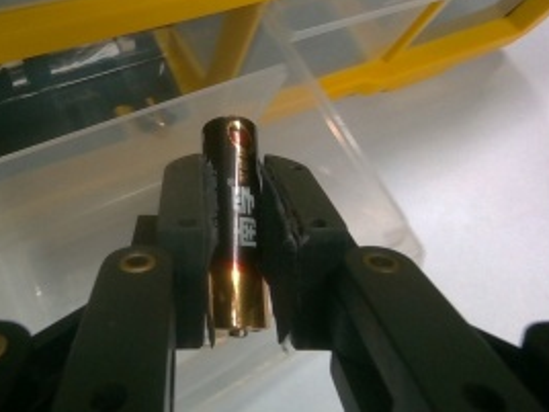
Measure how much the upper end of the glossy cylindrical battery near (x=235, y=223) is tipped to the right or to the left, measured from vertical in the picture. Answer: 2° to the left
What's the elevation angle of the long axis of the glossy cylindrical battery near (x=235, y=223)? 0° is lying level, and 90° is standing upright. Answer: 9°
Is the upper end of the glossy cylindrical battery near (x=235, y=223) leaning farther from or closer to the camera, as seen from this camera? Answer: farther from the camera
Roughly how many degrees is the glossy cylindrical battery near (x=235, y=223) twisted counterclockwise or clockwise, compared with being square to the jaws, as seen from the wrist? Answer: 1° counterclockwise
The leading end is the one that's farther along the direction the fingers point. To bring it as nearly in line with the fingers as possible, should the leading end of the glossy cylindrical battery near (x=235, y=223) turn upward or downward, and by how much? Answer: turn it 57° downward
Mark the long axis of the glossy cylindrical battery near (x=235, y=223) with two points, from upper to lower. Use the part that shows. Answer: (x=231, y=117) and (x=239, y=335)
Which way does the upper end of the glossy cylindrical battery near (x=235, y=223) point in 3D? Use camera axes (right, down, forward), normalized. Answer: [-0.05, -0.98, 0.18]
